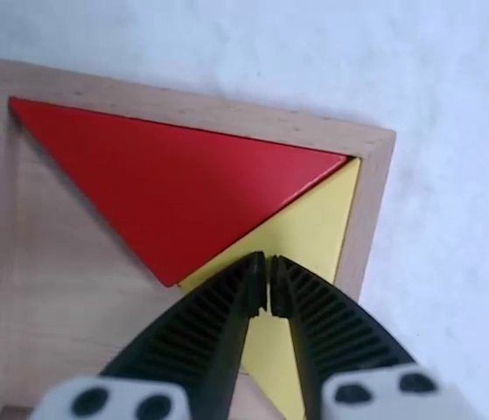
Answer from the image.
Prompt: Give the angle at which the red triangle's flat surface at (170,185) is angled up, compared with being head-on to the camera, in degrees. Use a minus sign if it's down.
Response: -8

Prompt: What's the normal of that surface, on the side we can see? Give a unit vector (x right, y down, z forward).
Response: [0.02, 0.20, -0.98]

